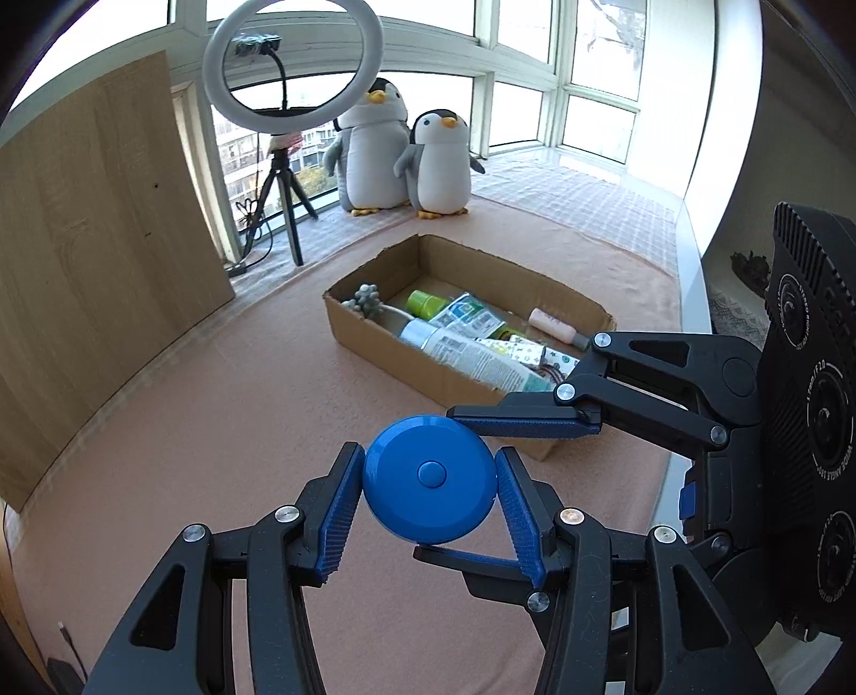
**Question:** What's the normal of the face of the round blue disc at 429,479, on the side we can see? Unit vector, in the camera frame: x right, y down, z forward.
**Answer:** (0.06, -0.56, -0.83)

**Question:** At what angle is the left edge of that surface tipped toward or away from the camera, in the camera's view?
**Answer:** toward the camera by 4 deg

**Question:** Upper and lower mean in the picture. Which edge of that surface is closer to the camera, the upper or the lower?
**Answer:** the lower edge

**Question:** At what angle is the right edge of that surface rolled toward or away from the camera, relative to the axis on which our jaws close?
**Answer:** away from the camera by 3 deg

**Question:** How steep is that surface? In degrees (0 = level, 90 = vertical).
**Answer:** 11 deg

